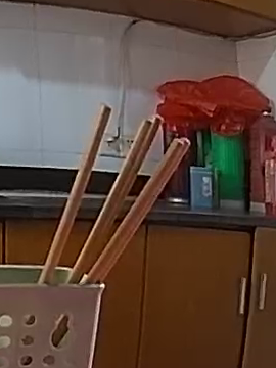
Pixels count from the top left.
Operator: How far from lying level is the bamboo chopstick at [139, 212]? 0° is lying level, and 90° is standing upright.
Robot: 59 degrees
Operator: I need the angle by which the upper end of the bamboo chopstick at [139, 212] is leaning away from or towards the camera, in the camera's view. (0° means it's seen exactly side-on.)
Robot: Towards by 10 degrees
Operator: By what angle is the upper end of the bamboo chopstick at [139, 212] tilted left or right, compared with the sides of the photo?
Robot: Right by 33 degrees
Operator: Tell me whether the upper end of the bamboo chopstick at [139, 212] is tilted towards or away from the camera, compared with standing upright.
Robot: Towards
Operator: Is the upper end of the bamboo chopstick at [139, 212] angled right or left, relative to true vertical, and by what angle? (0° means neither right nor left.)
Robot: Right by 30 degrees
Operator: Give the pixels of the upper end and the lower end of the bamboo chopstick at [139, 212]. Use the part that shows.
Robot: [185, 138] and [90, 285]
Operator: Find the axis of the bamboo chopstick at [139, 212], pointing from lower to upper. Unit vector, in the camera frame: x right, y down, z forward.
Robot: x=0.55, y=-0.82, z=-0.14
